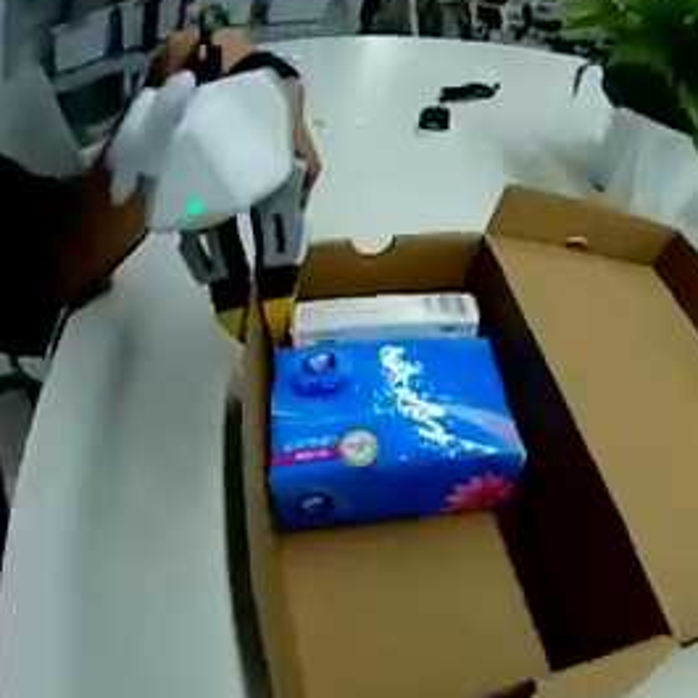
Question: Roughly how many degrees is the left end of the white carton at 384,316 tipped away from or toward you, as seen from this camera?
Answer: toward by 6°

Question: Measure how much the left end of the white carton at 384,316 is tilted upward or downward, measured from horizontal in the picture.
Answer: down by 4°

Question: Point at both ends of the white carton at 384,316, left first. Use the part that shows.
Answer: 290,324 and 478,312

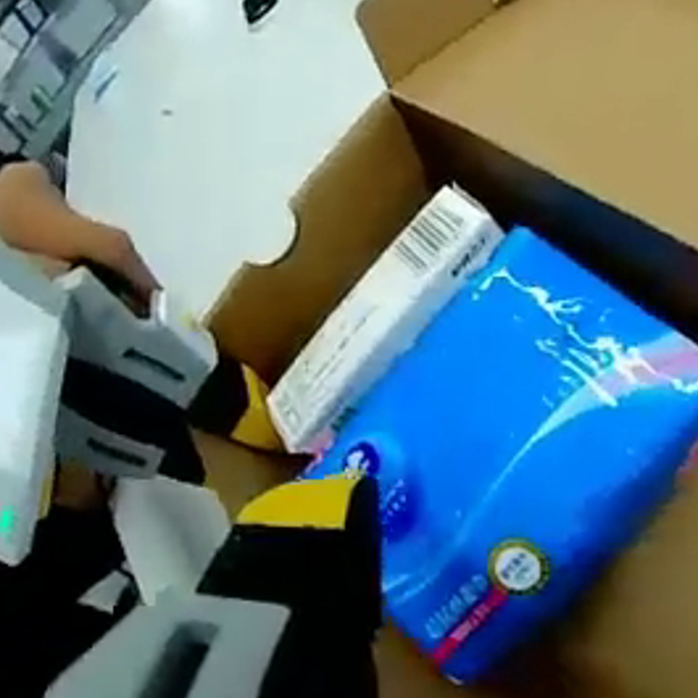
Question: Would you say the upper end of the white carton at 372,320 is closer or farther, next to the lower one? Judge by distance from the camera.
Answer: closer

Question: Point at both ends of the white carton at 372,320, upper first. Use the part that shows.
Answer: 476,204 and 275,440

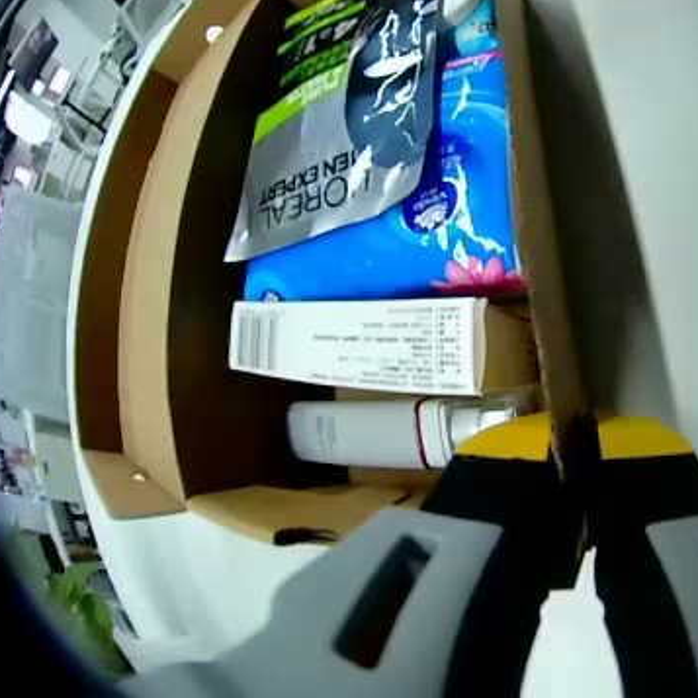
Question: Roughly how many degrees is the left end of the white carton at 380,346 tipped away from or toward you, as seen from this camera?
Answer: away by 39°

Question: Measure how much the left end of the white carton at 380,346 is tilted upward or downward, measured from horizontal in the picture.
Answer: 0°

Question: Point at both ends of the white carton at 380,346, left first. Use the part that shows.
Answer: 229,339 and 535,342

